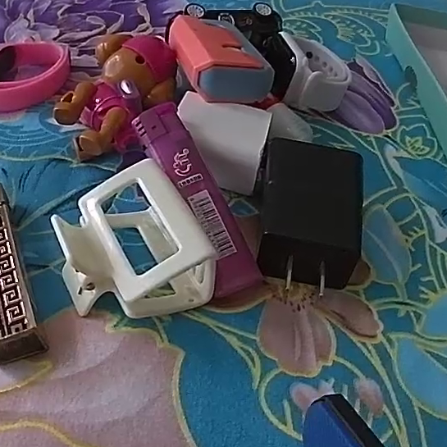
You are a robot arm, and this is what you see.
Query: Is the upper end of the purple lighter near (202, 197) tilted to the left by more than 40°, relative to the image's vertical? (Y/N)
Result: N
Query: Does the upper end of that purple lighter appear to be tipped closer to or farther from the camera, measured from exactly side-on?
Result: Farther from the camera
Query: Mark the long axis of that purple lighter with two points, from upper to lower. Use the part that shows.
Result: (150, 107) and (251, 288)
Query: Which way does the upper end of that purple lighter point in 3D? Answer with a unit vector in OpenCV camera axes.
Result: x=-0.47, y=-0.85, z=0.24
